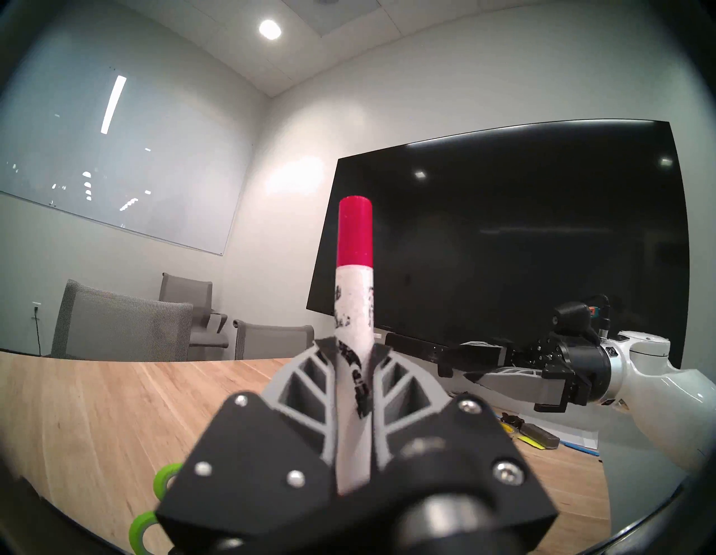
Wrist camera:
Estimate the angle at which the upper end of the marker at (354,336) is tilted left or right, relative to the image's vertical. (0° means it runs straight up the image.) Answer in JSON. {"direction": "right", "degrees": 1}
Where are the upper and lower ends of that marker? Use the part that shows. (355,196) and (353,494)
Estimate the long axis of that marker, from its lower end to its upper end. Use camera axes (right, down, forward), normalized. (0.01, -0.97, 0.25)
